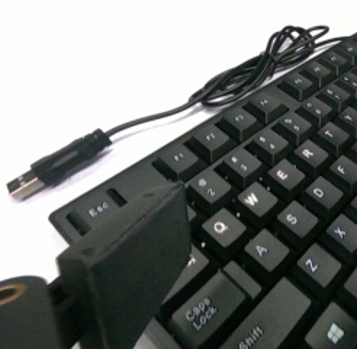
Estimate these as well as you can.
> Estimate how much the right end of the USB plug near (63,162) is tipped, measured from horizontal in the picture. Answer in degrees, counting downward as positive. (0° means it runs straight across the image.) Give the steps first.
Ends: right (106,134); left (11,195)
Result: -33
